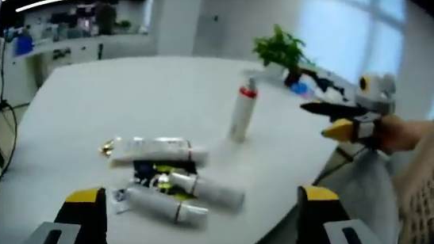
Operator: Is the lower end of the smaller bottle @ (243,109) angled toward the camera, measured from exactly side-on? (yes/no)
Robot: no
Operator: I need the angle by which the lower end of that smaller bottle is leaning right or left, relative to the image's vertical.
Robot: 15° left
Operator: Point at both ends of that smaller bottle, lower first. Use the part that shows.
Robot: (234,141) and (251,77)
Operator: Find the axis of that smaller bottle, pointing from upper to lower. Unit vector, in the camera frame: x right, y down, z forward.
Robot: [-0.19, 0.87, 0.46]
